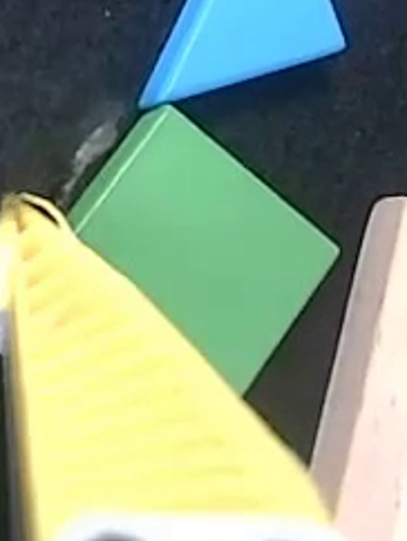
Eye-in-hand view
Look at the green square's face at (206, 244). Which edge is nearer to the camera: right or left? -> Left
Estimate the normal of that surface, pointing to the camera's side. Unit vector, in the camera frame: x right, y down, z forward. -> [0.42, 0.01, -0.91]
